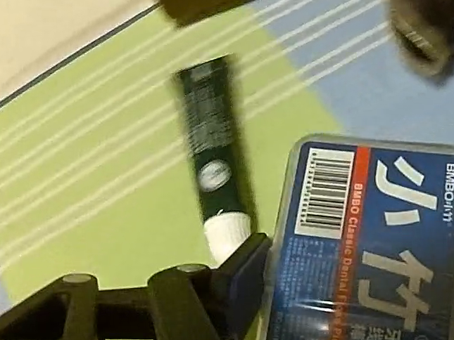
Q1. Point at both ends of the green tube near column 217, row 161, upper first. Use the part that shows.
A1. column 203, row 59 and column 235, row 262

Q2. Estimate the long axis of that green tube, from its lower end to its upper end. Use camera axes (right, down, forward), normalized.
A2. (-0.14, -0.86, 0.50)

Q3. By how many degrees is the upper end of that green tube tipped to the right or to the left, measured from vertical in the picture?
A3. To the left by 9°

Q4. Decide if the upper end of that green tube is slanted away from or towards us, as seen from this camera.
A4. Away from us

